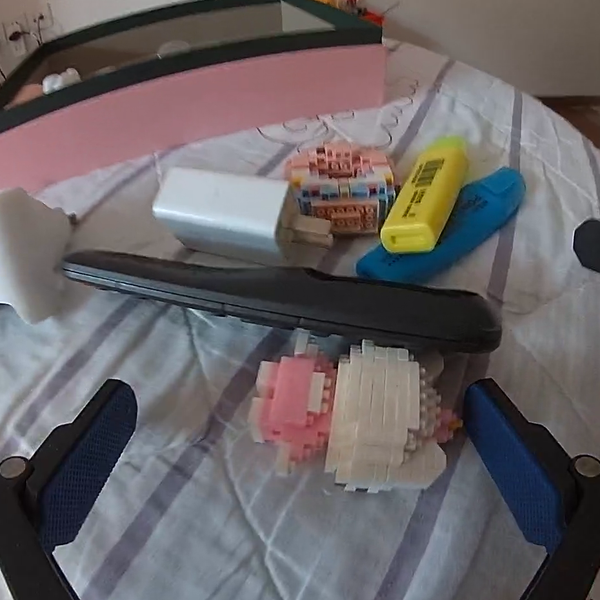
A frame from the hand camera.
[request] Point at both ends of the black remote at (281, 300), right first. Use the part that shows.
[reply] (501, 330) and (63, 262)
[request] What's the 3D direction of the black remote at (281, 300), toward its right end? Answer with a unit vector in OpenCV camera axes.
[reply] [0.97, 0.15, -0.17]
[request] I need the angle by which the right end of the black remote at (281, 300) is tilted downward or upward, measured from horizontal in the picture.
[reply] 9 degrees down
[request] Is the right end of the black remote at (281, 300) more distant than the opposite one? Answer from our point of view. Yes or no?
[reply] no
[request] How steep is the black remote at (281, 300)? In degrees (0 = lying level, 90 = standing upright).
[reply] 1 degree
